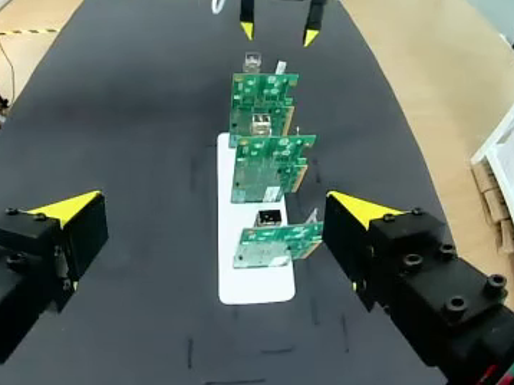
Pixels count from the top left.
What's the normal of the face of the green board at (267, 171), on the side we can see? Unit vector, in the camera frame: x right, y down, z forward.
x=0.06, y=0.89, z=-0.45
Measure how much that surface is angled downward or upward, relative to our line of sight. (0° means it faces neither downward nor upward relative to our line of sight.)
down by 60°
